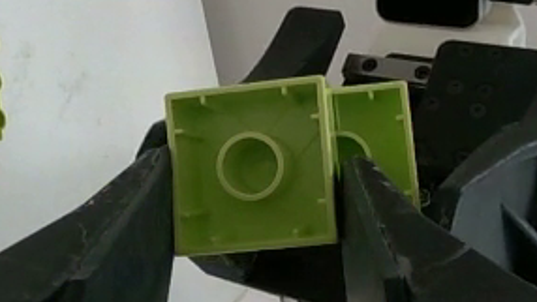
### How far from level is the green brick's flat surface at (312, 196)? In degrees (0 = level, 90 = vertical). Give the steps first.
Normal (right, down, forward): [-0.11, -0.08, -0.99]
Up: [0.95, -0.17, -0.26]
Result: 80 degrees

